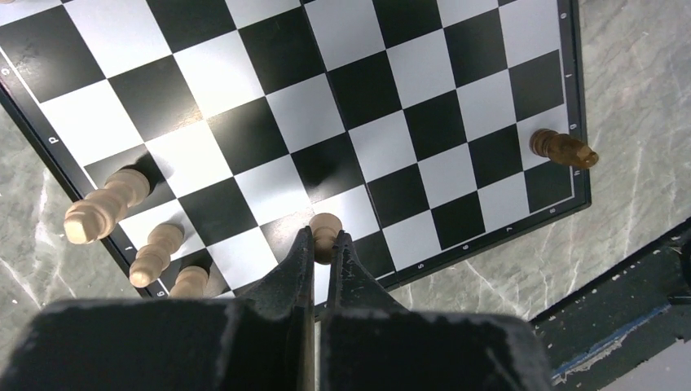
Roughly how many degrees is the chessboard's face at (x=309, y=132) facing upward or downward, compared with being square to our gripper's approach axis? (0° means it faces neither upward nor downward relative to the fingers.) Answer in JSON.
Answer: {"direction": "up", "degrees": 30}
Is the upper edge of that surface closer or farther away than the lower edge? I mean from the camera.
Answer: closer
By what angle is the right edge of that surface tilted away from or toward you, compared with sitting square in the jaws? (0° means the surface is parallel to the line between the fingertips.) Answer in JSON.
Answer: {"direction": "away", "degrees": 11}
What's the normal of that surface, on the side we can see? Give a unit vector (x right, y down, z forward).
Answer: [0.19, 0.34, -0.92]
